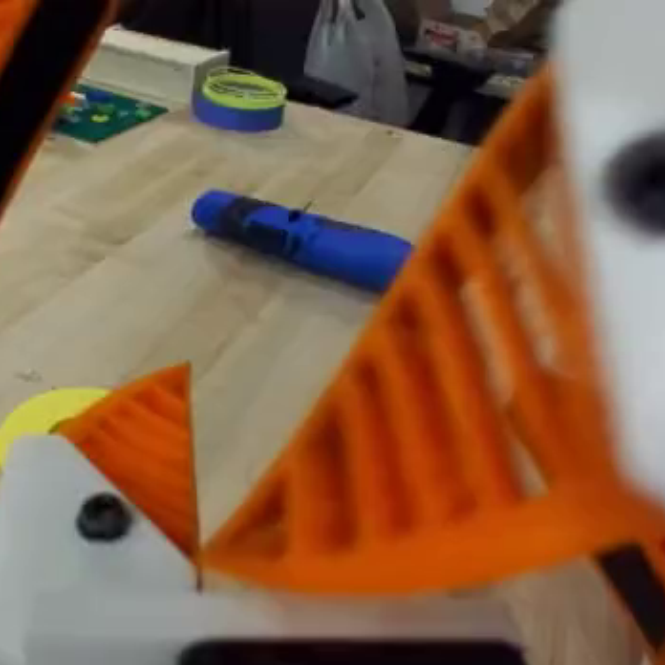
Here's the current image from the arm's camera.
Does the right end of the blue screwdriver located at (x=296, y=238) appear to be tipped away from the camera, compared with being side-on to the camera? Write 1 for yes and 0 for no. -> 0
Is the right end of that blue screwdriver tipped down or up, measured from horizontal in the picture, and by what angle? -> Down by 17°.
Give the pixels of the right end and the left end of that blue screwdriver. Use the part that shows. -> (x=403, y=271) and (x=193, y=205)
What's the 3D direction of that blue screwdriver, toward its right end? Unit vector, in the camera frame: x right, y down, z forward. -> [0.92, 0.34, -0.20]
